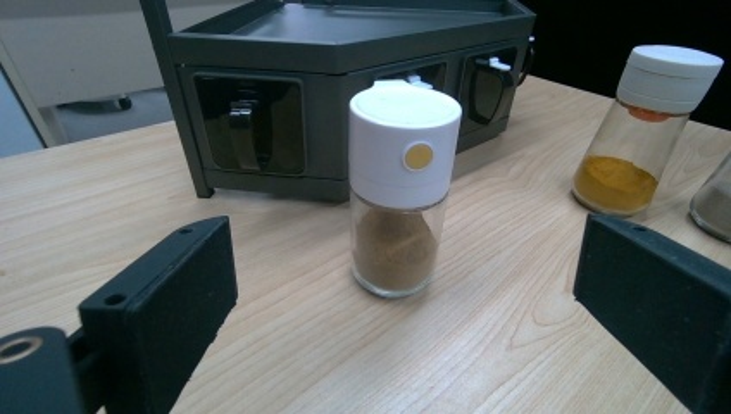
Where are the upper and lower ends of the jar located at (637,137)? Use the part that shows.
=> (683,48) and (599,212)
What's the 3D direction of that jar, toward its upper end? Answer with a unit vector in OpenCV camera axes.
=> [0.06, -0.82, -0.57]
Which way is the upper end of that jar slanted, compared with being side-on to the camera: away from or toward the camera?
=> toward
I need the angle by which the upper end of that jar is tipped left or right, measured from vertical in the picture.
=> right by 27°
